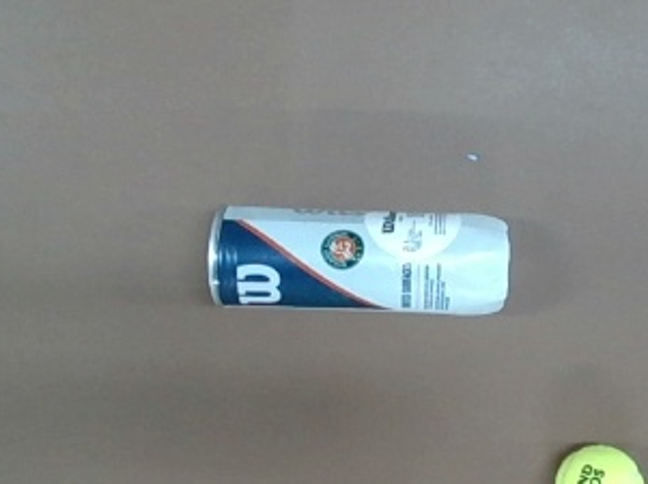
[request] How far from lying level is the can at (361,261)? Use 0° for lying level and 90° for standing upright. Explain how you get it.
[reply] Ends: left (209,257); right (509,265)
Axis, right to left (right, down, forward): [-0.99, -0.03, 0.10]
Up: [-0.14, 0.11, -0.98]
Result: 2 degrees
